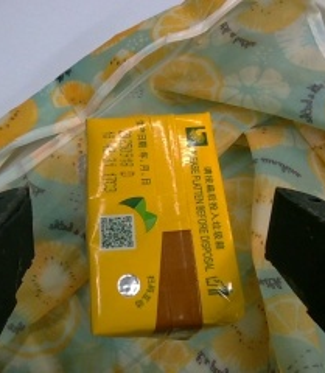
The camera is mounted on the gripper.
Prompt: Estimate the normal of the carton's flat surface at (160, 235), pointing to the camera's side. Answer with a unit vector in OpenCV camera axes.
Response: [0.13, -0.35, -0.93]

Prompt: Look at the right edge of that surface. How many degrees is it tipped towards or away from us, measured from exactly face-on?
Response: 8° away from us.

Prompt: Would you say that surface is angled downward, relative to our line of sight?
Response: No.

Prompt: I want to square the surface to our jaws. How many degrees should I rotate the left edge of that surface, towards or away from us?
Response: Turn it 1° away from us.

